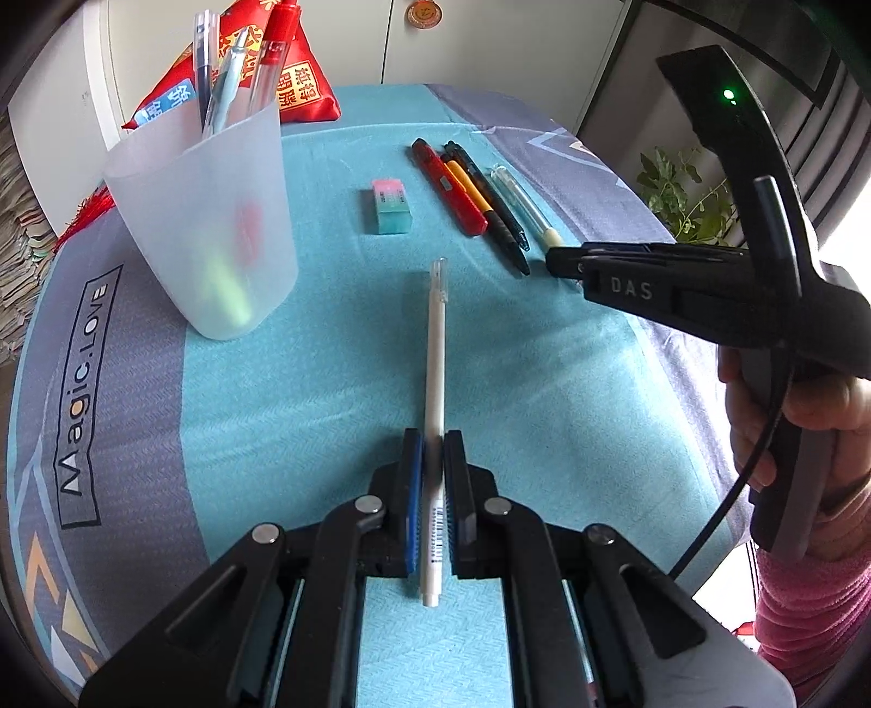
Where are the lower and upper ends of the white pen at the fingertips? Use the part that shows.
<430, 607> and <438, 258>
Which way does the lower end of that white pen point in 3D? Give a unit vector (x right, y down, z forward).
[-0.02, 0.88, -0.48]
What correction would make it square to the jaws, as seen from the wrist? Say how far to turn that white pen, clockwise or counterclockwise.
turn it counterclockwise by 2 deg
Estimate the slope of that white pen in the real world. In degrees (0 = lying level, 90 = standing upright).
1 deg
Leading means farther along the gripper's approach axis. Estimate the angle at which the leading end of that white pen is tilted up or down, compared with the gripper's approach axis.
up by 47 deg
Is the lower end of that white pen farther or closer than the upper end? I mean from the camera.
closer
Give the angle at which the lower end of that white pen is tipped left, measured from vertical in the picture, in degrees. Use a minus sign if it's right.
1
